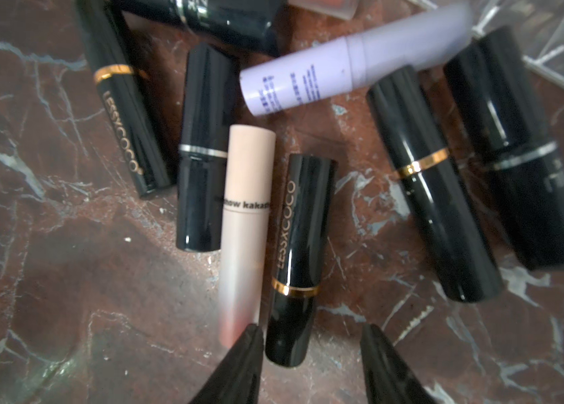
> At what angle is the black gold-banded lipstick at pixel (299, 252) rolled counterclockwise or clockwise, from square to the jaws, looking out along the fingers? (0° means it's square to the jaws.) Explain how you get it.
Ends: upper (311, 155); lower (285, 367)
Axis, lower to upper (right, down, forward): x=0.12, y=-0.99, z=-0.08
Fingers: x=0.12, y=-0.44, z=0.89
Result: 8° clockwise
